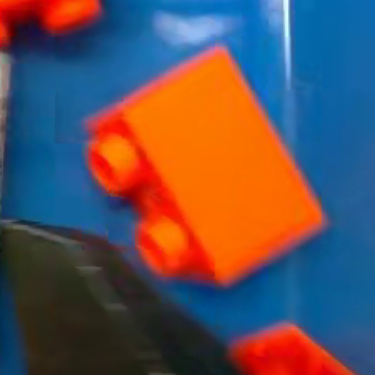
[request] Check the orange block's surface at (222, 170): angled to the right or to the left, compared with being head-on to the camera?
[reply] to the right
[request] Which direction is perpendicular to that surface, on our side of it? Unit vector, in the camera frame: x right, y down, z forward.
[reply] [0.51, -0.10, -0.85]
